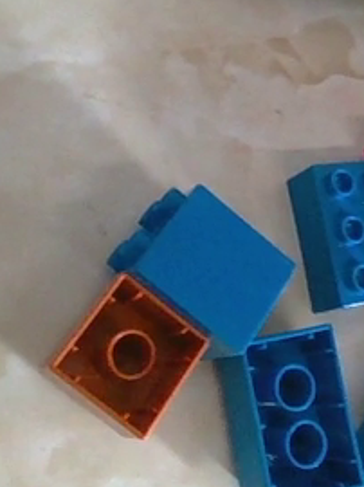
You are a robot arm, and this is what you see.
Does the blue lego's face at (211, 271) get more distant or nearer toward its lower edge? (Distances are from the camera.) nearer
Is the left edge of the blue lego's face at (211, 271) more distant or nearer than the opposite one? nearer
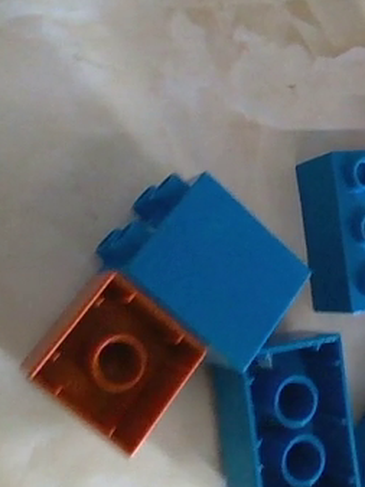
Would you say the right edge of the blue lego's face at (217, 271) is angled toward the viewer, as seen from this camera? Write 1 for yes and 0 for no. 0
